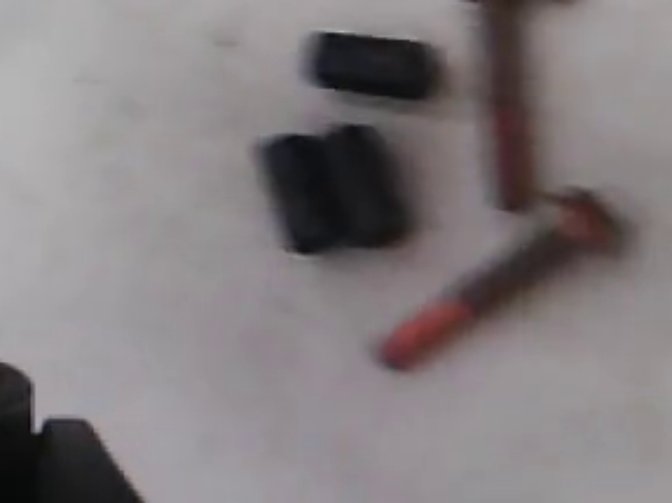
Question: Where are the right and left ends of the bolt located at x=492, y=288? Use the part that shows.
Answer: x=609, y=209 and x=382, y=361

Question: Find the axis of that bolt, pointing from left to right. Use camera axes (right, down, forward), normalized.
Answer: [0.78, -0.61, -0.15]

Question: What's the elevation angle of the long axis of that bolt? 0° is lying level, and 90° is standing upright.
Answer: 2°

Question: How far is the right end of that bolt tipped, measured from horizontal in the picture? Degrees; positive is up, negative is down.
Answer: 34

